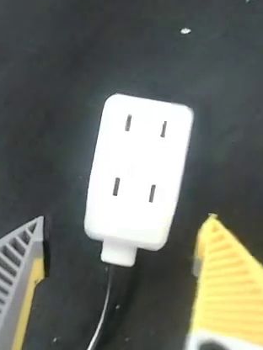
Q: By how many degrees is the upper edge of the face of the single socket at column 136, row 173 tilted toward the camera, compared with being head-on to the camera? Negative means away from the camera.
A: -1
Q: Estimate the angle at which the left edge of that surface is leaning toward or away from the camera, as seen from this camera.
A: 2 degrees toward the camera
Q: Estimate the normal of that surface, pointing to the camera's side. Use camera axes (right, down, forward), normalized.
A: x=0.02, y=-0.02, z=-1.00
